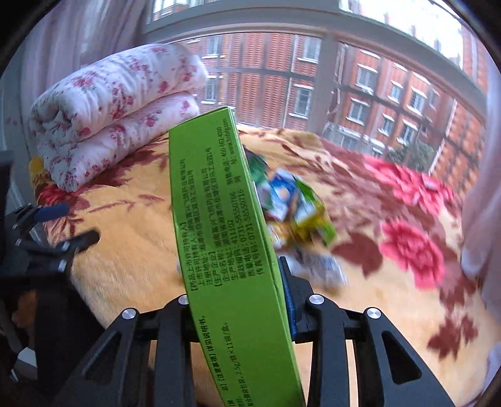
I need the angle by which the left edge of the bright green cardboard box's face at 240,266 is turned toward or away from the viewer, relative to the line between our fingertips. away by 4°
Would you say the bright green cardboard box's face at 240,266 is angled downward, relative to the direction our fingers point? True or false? false
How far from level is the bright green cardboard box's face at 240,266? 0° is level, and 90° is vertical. 30°
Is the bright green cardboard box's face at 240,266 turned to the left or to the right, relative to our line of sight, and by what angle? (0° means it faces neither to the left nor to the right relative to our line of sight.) left by 8°
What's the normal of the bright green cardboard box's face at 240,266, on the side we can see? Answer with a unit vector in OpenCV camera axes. (-0.08, -0.32, -0.94)
